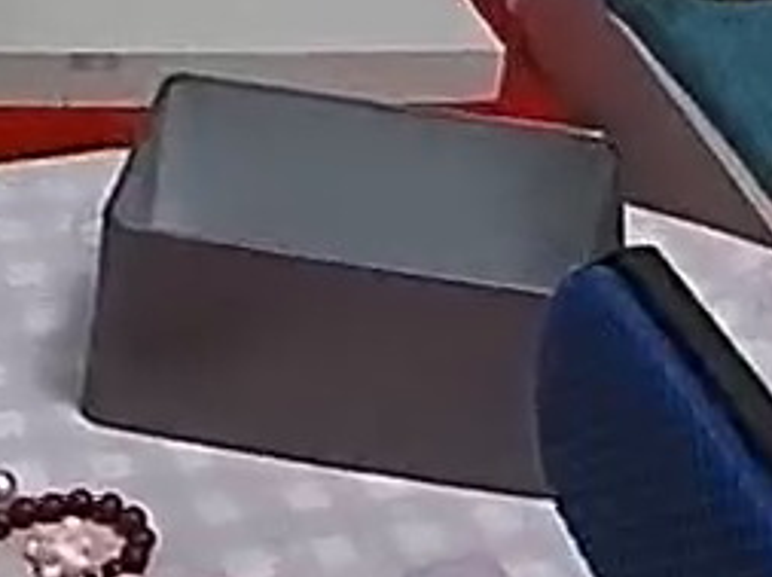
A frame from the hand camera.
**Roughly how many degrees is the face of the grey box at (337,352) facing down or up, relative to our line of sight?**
34° down

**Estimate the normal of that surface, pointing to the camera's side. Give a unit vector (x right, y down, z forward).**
x=-0.09, y=0.53, z=-0.85

